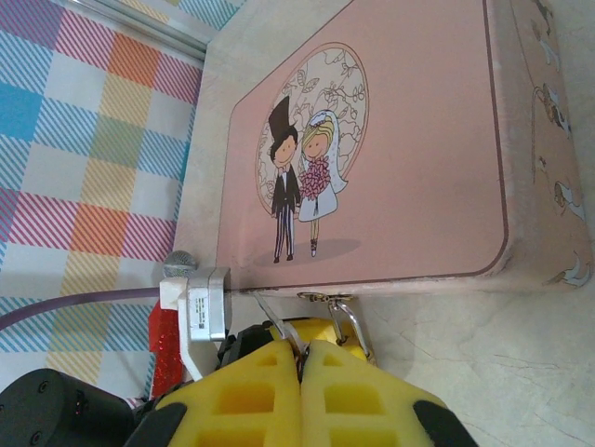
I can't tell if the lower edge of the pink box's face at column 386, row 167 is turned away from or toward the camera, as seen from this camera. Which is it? toward
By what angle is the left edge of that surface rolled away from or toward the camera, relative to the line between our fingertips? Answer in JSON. {"direction": "away", "degrees": 53}
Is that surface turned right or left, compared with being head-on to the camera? left
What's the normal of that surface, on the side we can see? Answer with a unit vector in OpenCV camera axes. (-0.80, -0.18, -0.57)
